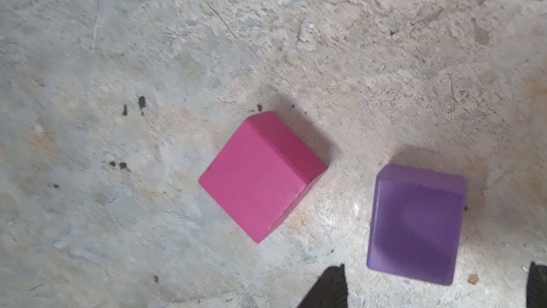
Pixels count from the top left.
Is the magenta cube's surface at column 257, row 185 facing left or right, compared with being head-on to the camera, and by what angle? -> 34° left
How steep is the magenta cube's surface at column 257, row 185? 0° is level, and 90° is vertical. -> 2°
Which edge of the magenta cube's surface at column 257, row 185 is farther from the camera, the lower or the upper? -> Lower
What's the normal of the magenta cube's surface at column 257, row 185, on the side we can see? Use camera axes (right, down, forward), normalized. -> [-0.50, 0.27, -0.82]
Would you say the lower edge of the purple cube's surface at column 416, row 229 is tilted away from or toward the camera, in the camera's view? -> Away
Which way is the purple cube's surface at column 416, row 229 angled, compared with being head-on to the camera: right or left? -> Left
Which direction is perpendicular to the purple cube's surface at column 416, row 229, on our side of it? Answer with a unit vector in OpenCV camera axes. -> [-0.52, 0.22, -0.82]
